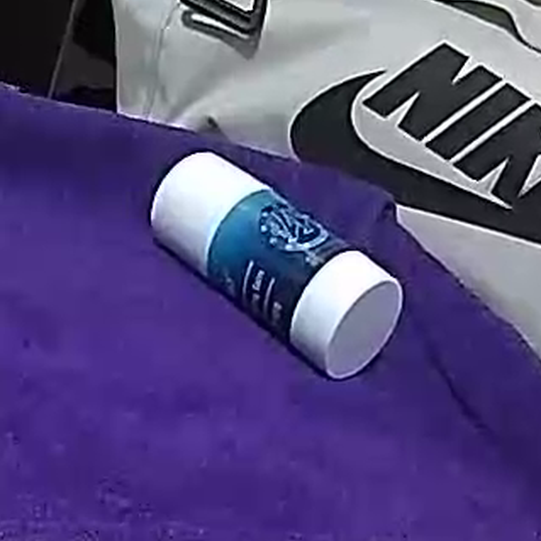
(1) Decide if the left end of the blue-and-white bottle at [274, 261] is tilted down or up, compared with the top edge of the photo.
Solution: up
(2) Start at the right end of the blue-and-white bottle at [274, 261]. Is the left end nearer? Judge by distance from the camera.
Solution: no
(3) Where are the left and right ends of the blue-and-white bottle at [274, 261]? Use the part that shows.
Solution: [160, 181] and [384, 347]
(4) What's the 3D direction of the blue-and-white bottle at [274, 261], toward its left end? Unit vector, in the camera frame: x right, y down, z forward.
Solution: [-0.72, -0.52, 0.45]
